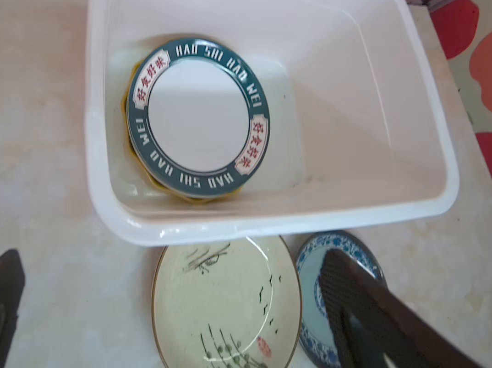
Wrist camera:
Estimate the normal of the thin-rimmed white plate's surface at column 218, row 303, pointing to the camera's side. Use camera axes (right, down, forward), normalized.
x=0.47, y=-0.04, z=-0.88
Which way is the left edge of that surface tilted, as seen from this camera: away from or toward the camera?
toward the camera
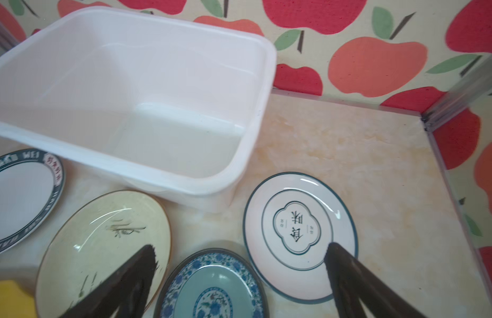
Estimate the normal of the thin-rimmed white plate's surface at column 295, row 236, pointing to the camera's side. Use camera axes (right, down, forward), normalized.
x=0.06, y=-0.50, z=-0.86
